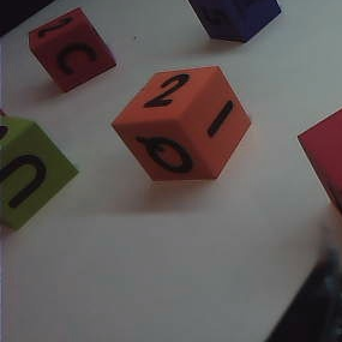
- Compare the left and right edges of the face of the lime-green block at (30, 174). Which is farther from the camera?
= The right edge
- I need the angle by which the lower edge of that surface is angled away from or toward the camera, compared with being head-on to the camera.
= Away from the camera by 10 deg
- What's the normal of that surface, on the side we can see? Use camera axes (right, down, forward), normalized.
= x=0.63, y=0.15, z=-0.77
